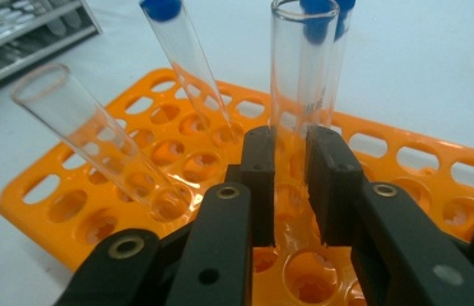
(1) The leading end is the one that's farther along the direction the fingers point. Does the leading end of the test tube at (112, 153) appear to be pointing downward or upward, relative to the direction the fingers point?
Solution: downward
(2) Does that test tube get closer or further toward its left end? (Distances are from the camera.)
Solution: closer
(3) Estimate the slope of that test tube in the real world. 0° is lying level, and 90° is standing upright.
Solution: 84 degrees
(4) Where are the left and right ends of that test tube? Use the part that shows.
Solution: (29, 73) and (179, 217)
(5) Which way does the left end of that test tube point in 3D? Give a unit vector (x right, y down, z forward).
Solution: [-0.27, -0.60, -0.76]
